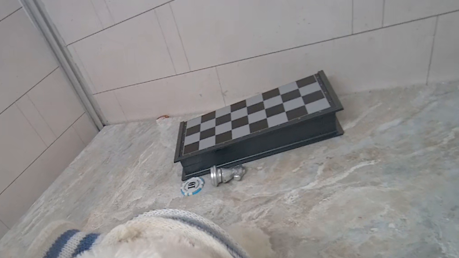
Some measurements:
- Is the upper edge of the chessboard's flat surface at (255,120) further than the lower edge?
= yes
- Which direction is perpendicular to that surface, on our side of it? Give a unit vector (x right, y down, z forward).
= x=-0.28, y=-0.83, z=-0.48
